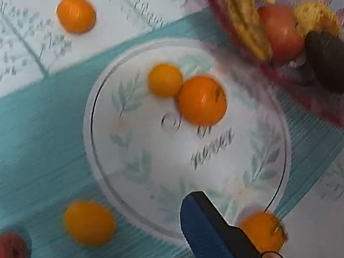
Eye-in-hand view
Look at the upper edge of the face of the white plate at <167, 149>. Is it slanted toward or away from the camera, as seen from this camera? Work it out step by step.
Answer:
Normal (right, down, forward): [0.25, -0.43, -0.87]
Result: Away
